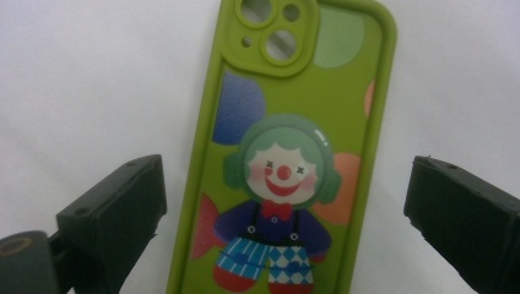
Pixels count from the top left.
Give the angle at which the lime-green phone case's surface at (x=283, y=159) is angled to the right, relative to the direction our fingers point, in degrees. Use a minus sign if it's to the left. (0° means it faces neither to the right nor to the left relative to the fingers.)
2
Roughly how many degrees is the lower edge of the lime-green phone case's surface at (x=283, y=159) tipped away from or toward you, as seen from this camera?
4 deg away
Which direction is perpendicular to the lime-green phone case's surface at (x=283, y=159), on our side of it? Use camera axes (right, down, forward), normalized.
[0.05, 0.03, -1.00]
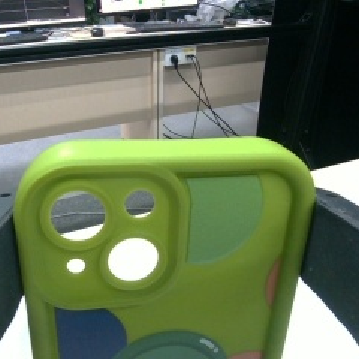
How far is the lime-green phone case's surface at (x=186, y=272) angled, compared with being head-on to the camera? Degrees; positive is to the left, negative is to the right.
-16
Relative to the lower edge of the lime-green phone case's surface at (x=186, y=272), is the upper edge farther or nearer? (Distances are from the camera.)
nearer
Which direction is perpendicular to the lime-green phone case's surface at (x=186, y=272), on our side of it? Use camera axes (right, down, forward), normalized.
[0.23, 0.29, -0.93]
